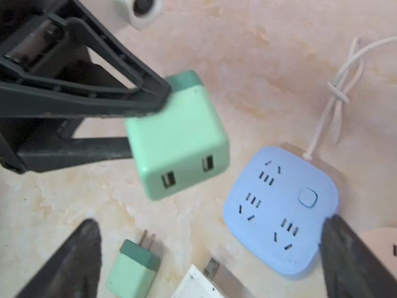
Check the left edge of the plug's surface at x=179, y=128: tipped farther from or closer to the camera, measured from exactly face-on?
farther
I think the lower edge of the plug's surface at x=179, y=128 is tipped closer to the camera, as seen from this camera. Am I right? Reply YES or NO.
YES
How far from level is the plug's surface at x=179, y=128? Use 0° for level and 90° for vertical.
15 deg
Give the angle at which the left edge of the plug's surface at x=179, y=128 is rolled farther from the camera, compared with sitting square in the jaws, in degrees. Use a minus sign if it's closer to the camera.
5
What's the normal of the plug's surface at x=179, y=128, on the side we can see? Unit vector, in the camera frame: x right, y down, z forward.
[-0.10, -0.41, -0.91]
